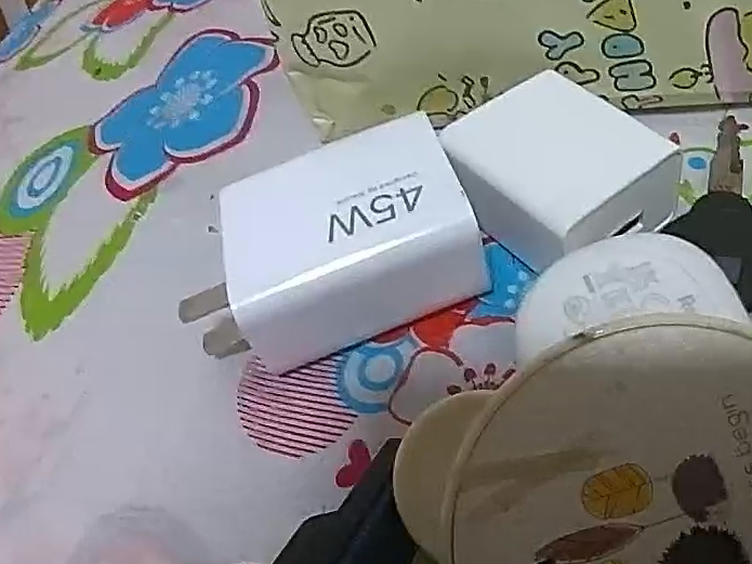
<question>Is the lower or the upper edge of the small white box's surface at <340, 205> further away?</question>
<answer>the upper edge</answer>
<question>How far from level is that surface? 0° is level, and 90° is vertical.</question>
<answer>1 degree</answer>
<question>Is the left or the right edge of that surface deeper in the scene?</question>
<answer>the left edge</answer>
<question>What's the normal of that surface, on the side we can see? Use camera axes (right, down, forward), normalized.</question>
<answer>[-0.27, -0.59, -0.76]</answer>
